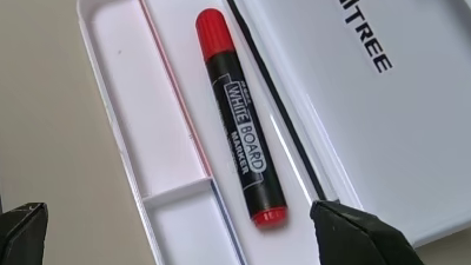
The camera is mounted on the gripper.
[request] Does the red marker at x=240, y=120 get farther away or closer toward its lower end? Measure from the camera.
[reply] Closer
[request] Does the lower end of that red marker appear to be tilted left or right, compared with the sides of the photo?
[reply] Right
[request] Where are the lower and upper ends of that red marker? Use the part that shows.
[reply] x=273, y=226 and x=205, y=10
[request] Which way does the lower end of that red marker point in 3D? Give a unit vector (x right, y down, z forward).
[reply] [0.27, 0.88, -0.39]
